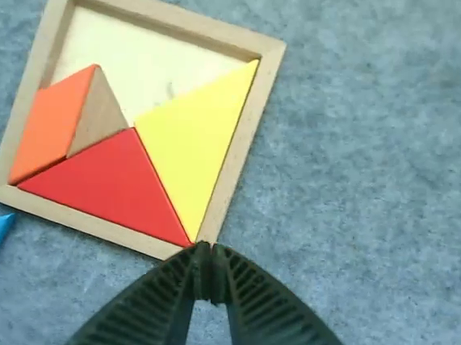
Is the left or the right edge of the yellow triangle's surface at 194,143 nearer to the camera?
right
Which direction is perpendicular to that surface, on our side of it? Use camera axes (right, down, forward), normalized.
(-0.07, -0.01, -1.00)
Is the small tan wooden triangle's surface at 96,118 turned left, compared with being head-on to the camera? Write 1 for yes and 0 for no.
1
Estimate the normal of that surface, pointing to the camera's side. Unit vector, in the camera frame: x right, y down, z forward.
(-0.08, -0.01, -1.00)
